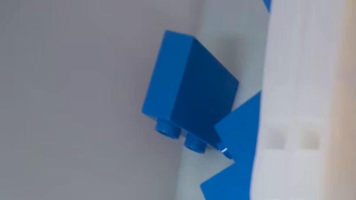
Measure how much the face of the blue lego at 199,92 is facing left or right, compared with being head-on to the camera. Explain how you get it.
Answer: Normal (right, down, forward): [0.65, 0.06, -0.76]
Result: right by 43°
